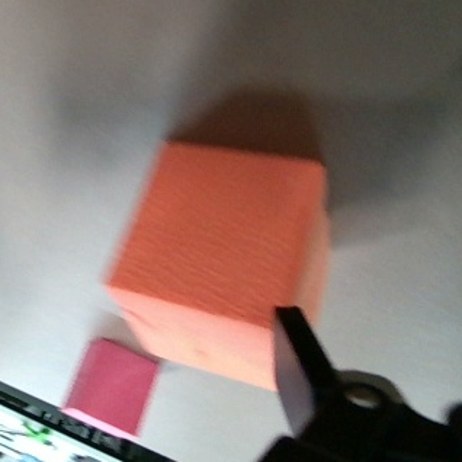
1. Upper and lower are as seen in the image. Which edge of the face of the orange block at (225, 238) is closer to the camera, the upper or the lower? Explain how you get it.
Normal (right, down, forward): [-0.16, -0.47, -0.87]
Result: lower
